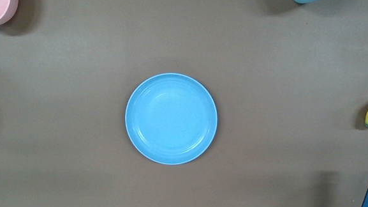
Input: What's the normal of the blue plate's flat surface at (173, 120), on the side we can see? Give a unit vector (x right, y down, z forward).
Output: x=-0.03, y=0.07, z=-1.00
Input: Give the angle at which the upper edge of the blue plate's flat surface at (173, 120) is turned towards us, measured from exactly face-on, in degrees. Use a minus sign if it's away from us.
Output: 8
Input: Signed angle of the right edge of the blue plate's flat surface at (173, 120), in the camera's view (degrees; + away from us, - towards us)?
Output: -4
